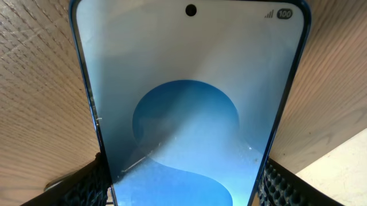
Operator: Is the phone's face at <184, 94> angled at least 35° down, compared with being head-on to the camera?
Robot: No
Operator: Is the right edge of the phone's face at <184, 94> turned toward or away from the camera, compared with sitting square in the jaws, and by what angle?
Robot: 0°
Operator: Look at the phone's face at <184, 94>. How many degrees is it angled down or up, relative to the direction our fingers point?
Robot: 1° up
